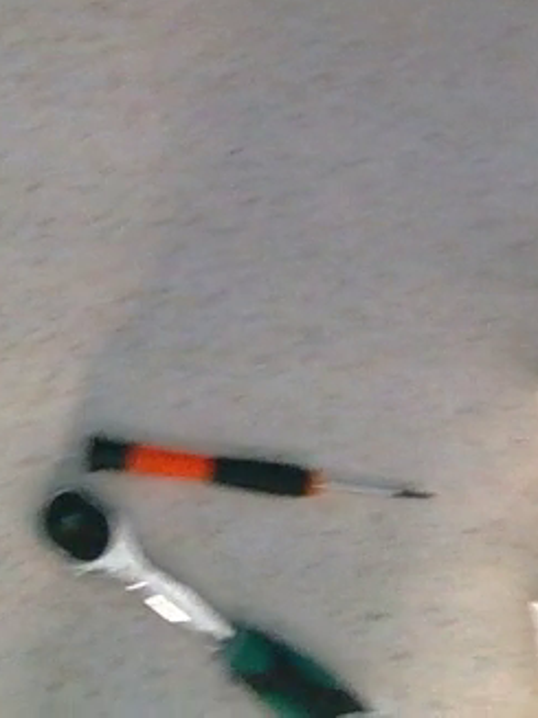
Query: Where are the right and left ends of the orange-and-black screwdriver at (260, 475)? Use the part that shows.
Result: (431, 496) and (86, 453)
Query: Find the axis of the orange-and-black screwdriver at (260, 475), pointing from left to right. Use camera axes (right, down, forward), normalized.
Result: x=0.95, y=0.16, z=0.27
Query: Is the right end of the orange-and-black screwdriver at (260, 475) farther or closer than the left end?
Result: farther
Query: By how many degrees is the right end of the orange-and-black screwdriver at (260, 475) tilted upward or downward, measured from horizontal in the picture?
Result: downward by 7°
